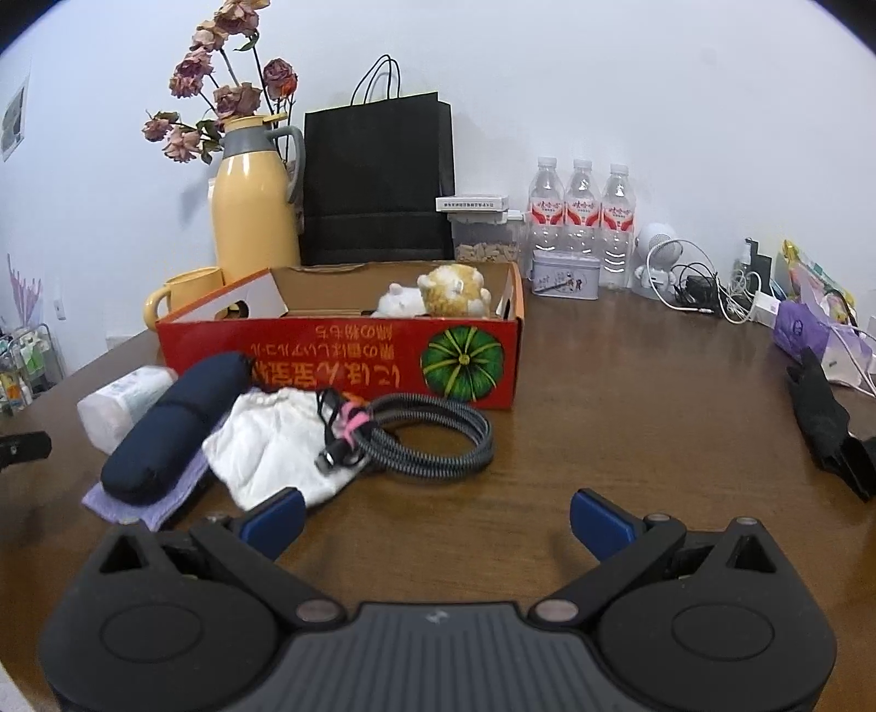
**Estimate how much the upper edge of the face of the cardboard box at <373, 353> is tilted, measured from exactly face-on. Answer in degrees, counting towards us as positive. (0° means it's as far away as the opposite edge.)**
26

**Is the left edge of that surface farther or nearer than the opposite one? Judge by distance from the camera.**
Farther

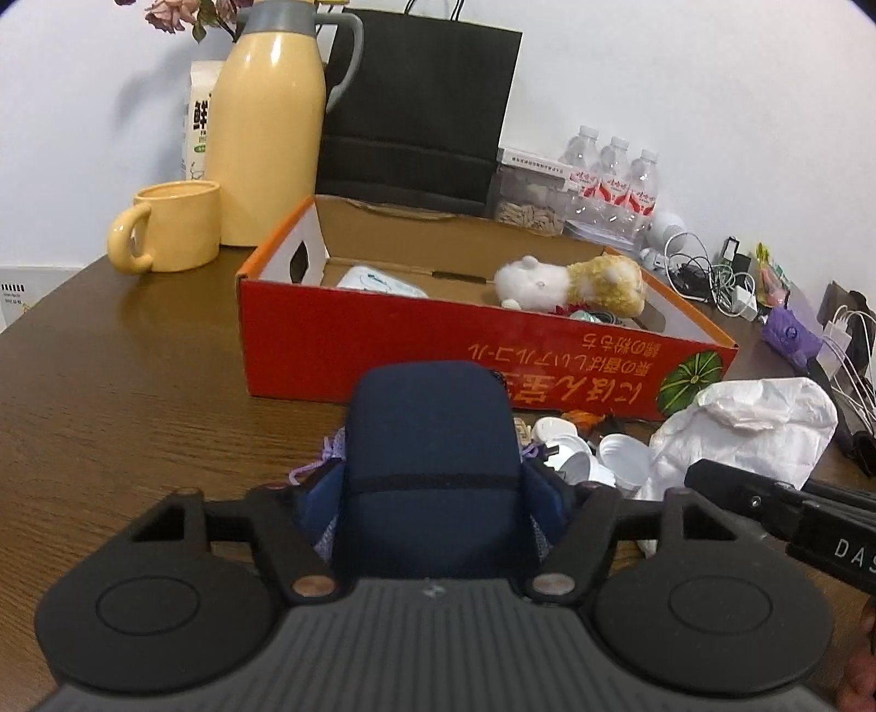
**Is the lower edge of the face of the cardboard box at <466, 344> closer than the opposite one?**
No

